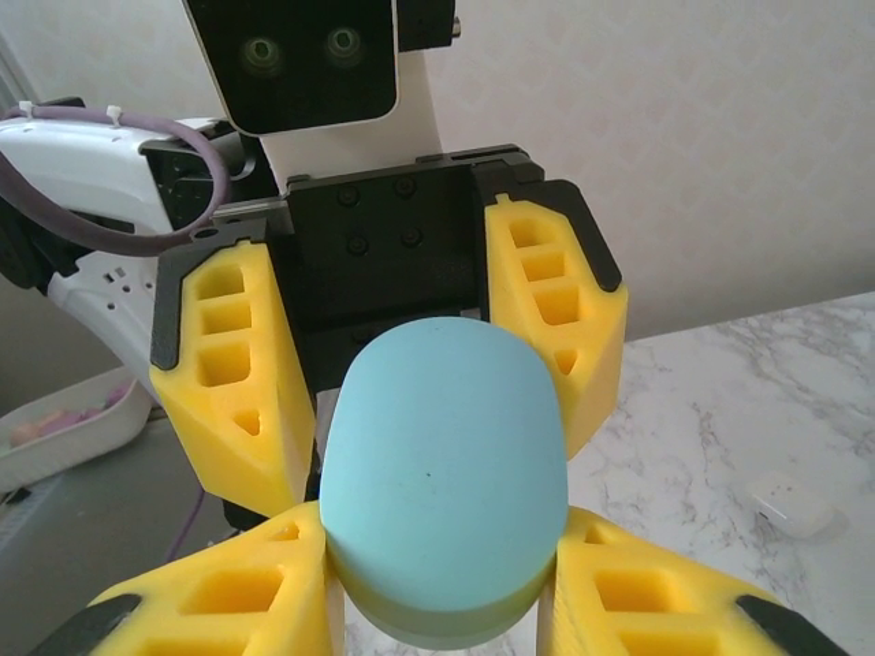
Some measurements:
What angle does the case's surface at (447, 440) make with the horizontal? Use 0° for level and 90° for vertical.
21 degrees

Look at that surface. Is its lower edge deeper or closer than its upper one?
closer

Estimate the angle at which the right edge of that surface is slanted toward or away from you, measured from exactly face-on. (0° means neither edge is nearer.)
1 degree toward me

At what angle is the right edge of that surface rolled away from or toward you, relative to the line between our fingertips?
0 degrees

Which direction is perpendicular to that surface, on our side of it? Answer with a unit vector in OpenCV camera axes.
[-0.02, -0.69, -0.72]

